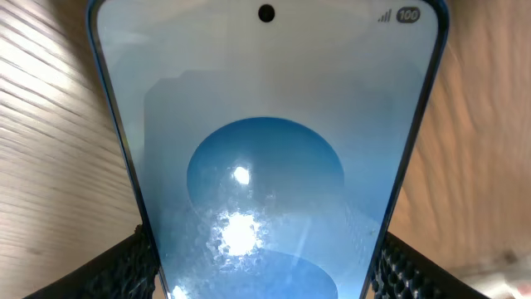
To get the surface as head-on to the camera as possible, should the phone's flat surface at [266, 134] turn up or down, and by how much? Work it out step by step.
Normal (right, down, forward): [0.00, 0.46, -0.89]
Result: Turn it up by 24 deg.

